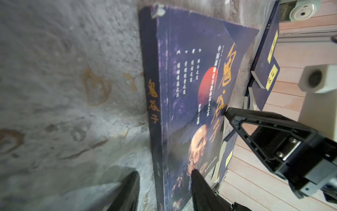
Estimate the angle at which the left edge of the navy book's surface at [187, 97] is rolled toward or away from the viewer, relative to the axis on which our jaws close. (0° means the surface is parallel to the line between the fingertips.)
toward by 45°

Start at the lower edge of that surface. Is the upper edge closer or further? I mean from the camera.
closer

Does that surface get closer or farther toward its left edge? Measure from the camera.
closer

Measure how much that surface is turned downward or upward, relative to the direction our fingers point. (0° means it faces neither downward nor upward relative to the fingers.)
down by 1°

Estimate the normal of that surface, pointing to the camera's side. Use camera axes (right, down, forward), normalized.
[0.72, 0.31, -0.62]

